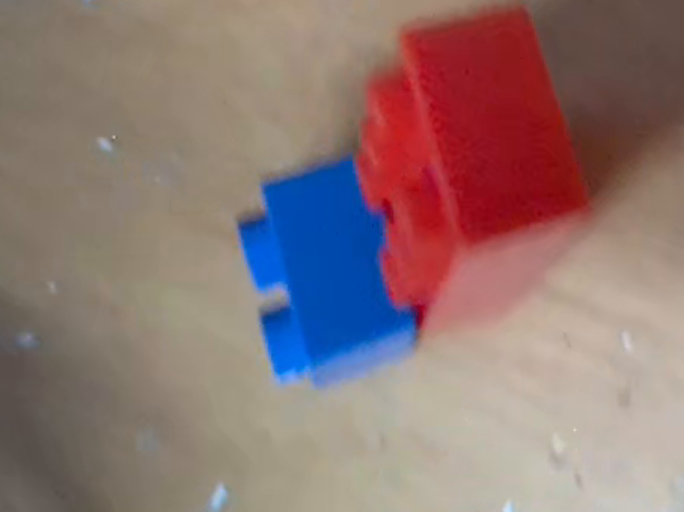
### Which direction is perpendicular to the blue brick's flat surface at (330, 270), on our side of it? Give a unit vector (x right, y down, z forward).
(-0.11, -0.19, -0.98)

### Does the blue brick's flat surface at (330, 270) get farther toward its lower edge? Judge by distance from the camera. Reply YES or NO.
NO

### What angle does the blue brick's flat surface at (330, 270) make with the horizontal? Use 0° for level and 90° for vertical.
30°.

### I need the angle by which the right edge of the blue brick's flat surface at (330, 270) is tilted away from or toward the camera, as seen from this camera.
7° toward.

